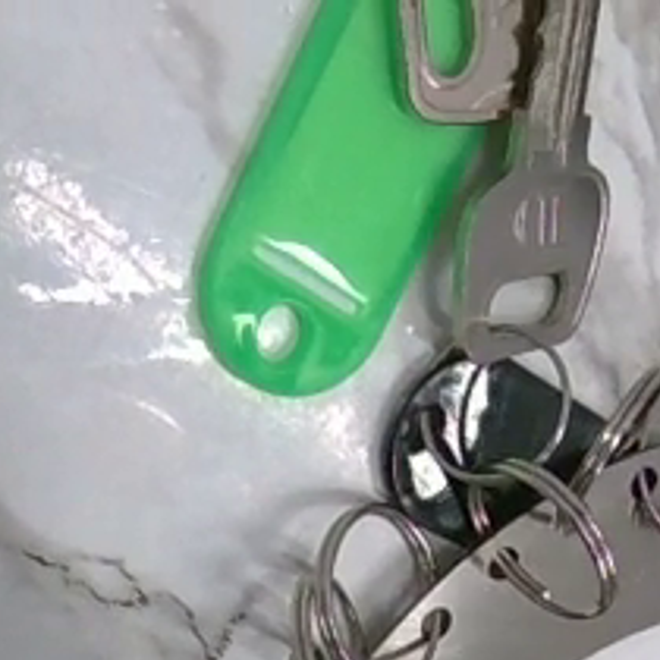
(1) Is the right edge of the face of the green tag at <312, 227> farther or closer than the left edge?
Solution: farther
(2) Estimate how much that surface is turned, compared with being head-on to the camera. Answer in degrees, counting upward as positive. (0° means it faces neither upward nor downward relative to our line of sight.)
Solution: -9
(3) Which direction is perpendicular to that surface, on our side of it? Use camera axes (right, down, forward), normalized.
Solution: [0.46, 0.20, -0.86]
